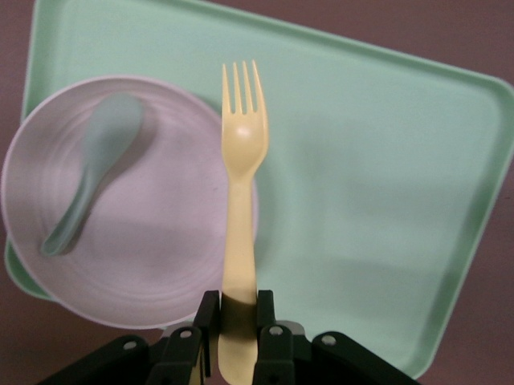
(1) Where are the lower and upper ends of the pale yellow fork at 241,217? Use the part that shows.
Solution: 238,384 and 244,60
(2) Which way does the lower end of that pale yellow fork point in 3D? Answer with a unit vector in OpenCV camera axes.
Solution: [-0.02, 1.00, -0.06]
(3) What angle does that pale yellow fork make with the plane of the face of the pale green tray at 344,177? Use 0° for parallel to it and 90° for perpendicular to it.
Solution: 13 degrees.
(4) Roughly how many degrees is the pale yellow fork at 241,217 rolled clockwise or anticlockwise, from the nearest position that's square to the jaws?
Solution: 2 degrees clockwise.
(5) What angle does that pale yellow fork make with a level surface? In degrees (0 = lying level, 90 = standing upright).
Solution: 12 degrees.
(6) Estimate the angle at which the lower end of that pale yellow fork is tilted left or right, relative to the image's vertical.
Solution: 1 degree left.
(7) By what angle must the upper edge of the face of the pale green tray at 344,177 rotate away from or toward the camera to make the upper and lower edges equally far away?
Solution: Turn it 7 degrees away from the camera.
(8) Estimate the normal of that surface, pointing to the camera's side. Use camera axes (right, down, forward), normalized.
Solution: [-0.04, 0.16, -0.99]
